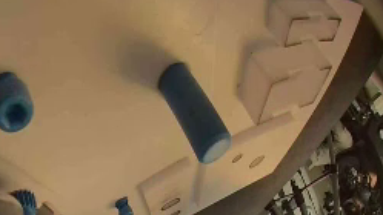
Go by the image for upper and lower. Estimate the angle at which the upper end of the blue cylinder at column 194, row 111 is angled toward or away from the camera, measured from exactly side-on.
Away from the camera by 29°
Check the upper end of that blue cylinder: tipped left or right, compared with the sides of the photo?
Left
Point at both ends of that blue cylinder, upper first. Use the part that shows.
column 164, row 71 and column 221, row 155
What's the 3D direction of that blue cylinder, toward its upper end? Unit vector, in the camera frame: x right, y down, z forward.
(-0.56, -0.67, 0.49)
